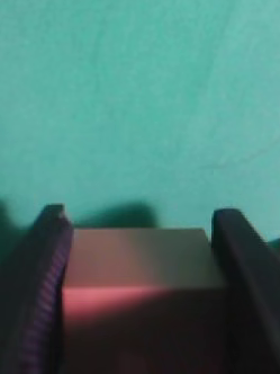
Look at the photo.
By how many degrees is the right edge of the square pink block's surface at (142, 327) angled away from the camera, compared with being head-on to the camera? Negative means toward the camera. 3
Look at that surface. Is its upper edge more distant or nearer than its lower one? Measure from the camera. Nearer
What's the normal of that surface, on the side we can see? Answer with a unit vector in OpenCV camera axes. (0.04, 0.28, -0.96)
